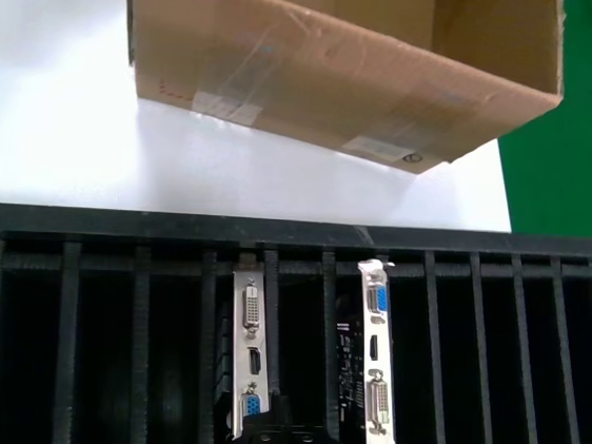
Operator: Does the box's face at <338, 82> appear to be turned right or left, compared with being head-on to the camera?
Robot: left
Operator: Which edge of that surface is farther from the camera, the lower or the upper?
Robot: lower
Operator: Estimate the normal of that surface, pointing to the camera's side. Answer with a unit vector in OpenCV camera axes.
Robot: [-0.15, 0.95, -0.27]
